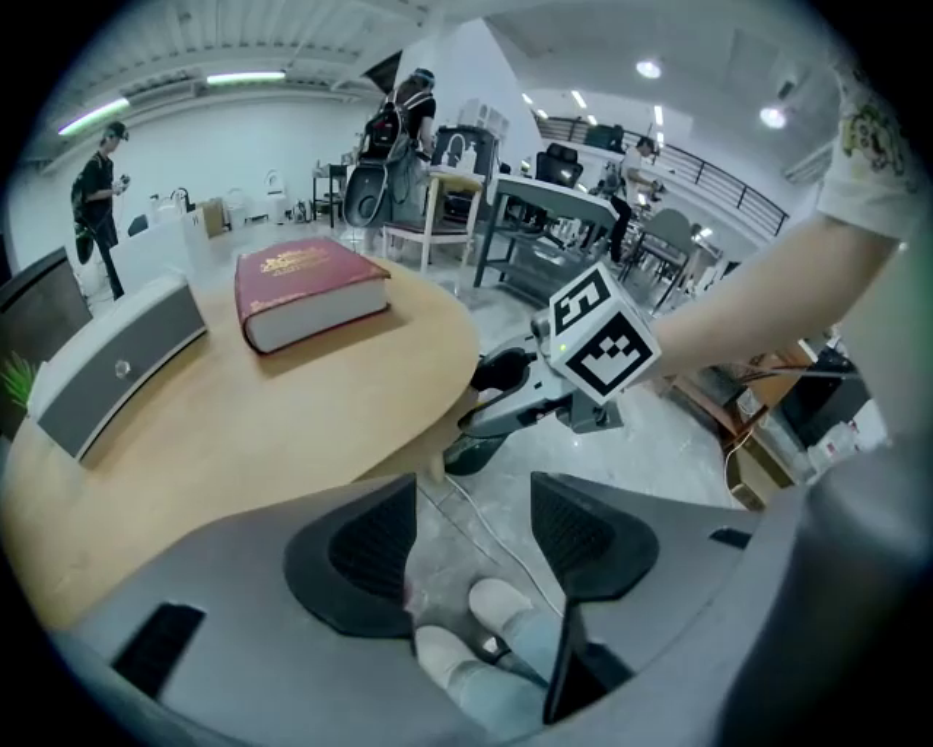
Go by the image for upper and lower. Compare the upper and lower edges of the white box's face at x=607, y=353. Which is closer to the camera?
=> Upper.
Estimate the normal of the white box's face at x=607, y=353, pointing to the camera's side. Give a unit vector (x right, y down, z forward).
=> [-0.17, 0.53, -0.83]
